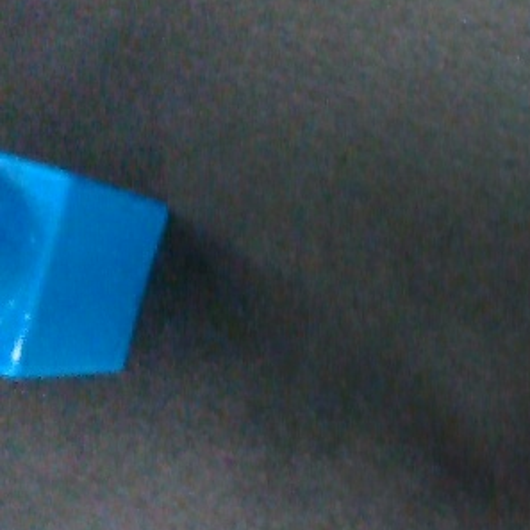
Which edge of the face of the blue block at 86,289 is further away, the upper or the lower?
Lower.
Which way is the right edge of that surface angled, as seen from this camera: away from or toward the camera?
Away.
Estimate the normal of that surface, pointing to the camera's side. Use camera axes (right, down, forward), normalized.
[0.92, 0.25, -0.31]
